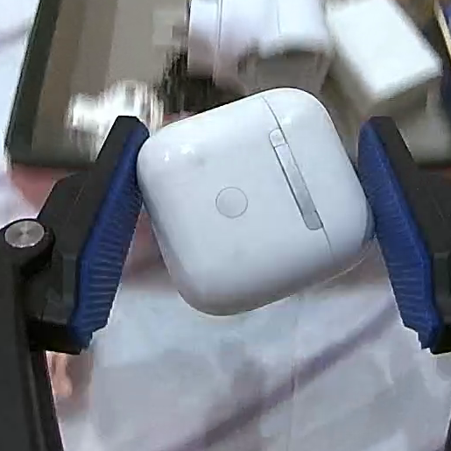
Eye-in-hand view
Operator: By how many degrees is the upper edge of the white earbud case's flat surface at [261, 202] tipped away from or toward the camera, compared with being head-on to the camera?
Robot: away by 7 deg
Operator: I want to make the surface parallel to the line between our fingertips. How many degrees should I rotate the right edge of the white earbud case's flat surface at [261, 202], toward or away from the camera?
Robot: turn it toward the camera by 3 deg
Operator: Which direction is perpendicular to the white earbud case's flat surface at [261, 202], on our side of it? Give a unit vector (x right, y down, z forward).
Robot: [0.03, -0.08, -1.00]
